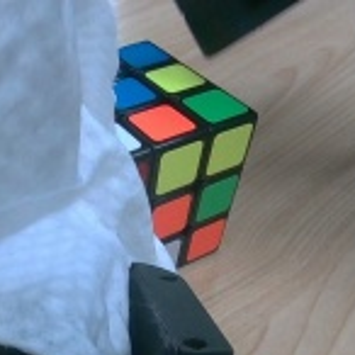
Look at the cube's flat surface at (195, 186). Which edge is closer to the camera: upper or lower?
The upper edge
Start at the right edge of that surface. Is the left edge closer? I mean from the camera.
Yes
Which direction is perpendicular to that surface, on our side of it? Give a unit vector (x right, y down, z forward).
[0.60, 0.53, -0.59]
